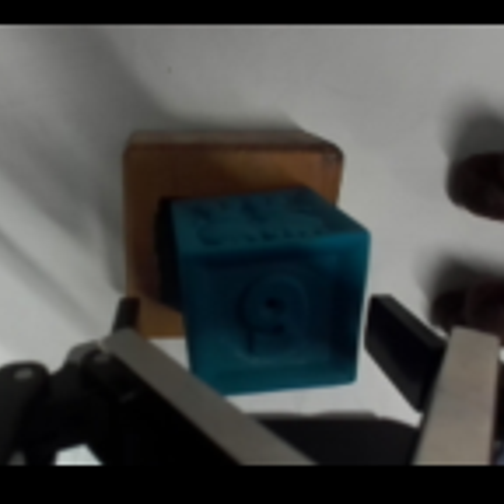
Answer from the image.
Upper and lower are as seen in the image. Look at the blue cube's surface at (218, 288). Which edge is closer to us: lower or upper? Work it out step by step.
Normal (right, down, forward): [0.38, 0.25, -0.89]
Result: upper
